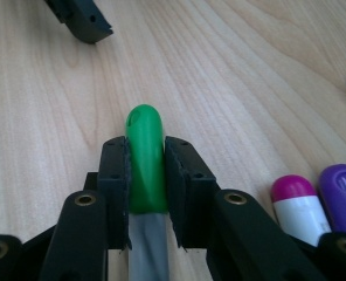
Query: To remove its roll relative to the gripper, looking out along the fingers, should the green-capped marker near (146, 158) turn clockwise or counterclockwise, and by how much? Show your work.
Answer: Ends: upper (142, 104); lower (149, 213)
Axis, lower to upper (right, down, forward): (-0.10, -0.91, 0.39)
Fingers: (-0.18, -0.31, 0.93)
Result: turn it 2° clockwise
